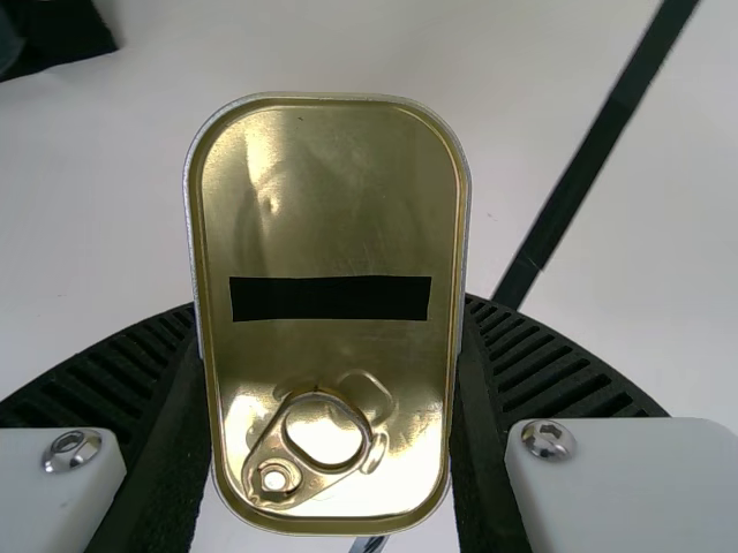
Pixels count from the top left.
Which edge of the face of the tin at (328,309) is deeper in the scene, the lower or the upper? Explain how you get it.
Normal (right, down, forward): x=0.02, y=0.17, z=-0.98
Result: the lower edge
